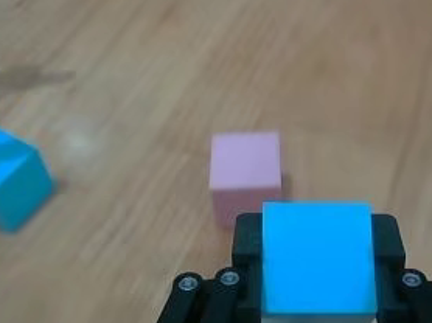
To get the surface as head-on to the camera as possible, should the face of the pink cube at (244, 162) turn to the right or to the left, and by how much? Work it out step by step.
Normal (right, down, forward): [-0.10, -0.62, -0.78]
Result: Turn it 5 degrees right.

